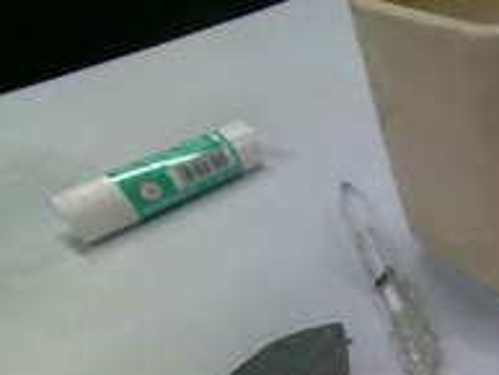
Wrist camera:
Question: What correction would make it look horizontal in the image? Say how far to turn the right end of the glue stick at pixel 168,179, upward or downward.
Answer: turn it downward by 23°

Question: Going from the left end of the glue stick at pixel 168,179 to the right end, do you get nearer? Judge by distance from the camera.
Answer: no

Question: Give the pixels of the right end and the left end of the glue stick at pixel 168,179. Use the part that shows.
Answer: 257,141 and 67,221

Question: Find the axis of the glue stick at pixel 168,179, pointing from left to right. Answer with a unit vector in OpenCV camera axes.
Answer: (0.84, -0.47, 0.27)

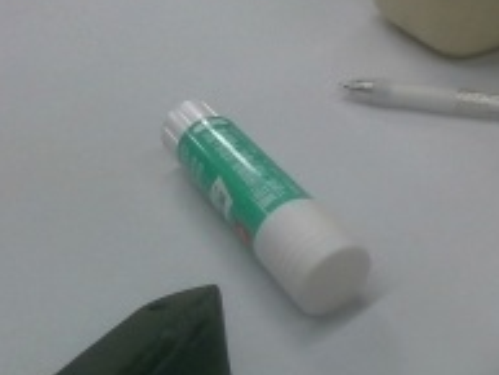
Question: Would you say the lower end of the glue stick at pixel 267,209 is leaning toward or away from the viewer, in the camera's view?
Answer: toward the viewer

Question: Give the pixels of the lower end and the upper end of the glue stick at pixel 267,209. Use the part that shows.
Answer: 352,298 and 173,109

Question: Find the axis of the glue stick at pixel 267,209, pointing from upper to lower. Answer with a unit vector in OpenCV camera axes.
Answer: (0.48, 0.52, -0.71)

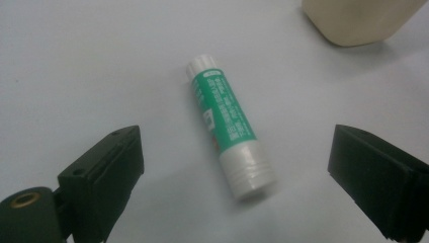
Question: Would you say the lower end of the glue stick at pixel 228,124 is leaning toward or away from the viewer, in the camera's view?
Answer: toward the viewer

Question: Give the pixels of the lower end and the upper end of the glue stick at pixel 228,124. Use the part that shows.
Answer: 259,193 and 198,56

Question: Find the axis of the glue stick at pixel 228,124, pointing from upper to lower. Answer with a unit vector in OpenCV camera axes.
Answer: (0.34, 0.83, -0.45)

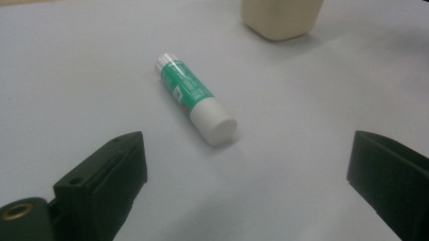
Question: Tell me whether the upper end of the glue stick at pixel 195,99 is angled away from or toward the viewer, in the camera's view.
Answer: away from the viewer

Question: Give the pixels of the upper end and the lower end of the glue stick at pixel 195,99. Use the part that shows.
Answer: 160,56 and 227,140

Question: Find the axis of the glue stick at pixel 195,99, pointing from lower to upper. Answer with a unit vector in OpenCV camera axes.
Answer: (-0.52, -0.65, 0.55)

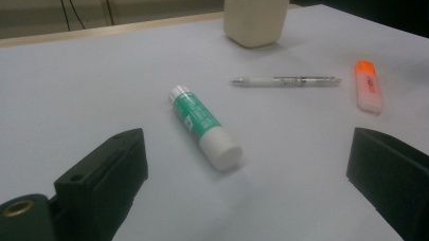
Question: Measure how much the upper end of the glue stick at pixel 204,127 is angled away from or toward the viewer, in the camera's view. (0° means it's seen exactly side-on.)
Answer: away from the viewer by 41°

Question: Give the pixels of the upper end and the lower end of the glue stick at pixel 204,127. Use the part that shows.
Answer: 173,89 and 235,165

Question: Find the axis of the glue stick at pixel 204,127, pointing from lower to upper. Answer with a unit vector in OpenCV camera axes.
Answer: (-0.51, -0.59, 0.63)

